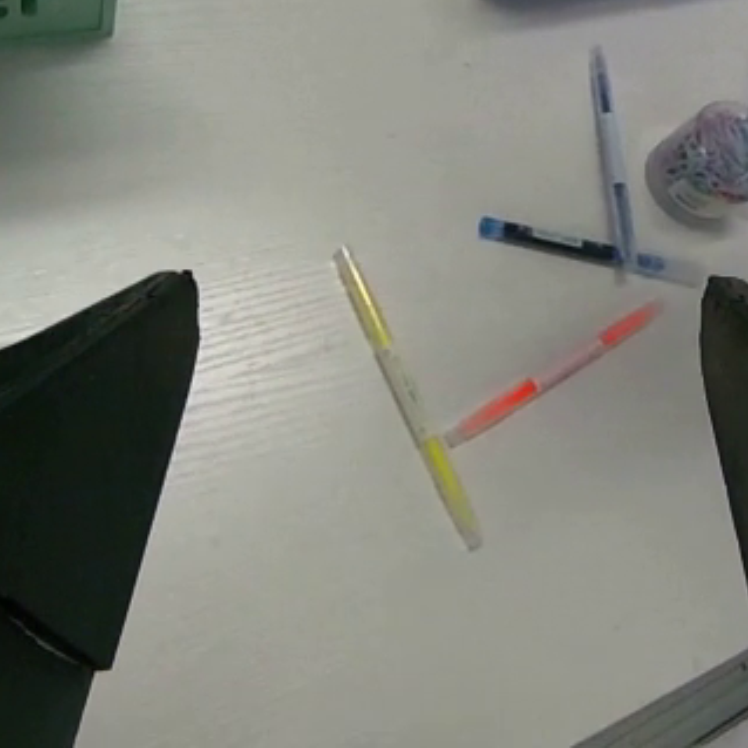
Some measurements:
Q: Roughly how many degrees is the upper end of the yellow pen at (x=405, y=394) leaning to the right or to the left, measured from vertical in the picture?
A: 25 degrees to the left.
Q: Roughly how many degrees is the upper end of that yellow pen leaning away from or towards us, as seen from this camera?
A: 2 degrees away from us.
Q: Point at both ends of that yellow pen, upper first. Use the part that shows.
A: (x=337, y=249) and (x=477, y=547)
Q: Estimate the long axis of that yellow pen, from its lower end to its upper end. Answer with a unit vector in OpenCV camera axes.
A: (-0.43, -0.90, 0.08)
